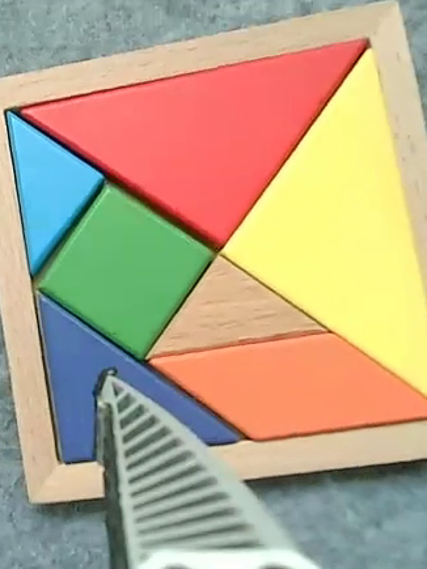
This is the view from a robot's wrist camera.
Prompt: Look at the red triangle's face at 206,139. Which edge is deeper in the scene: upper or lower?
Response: Upper.

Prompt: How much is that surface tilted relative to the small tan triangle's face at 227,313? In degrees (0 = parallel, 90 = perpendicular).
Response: 1 degree.

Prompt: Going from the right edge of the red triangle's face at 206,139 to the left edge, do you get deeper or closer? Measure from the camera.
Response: Closer.

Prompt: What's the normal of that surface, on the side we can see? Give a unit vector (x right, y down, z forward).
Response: x=0.18, y=-0.12, z=-0.98

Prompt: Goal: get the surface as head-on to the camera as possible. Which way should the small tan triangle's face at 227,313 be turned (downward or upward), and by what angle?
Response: Turn it down by 4 degrees.

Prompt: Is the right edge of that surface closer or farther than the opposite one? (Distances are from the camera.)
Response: Farther.

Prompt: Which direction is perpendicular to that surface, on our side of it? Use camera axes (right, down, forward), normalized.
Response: x=0.18, y=-0.11, z=-0.98

